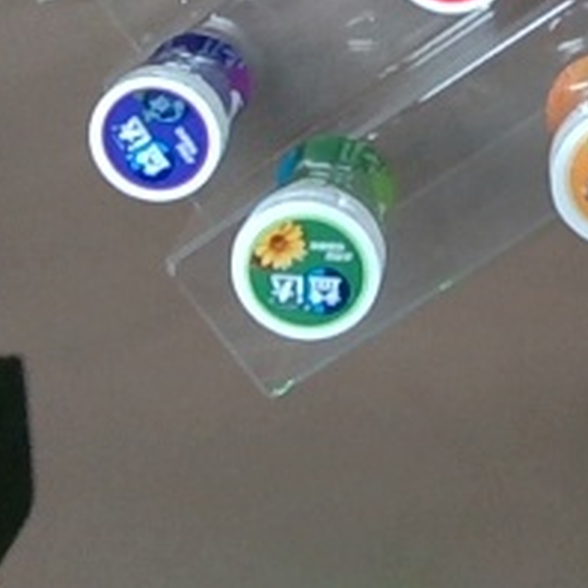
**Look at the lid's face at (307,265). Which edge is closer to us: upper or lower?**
Upper

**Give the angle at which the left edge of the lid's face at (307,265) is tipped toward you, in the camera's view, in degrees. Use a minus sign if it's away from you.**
-13

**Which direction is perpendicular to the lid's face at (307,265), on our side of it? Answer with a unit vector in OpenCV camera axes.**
[-0.22, 0.41, -0.89]

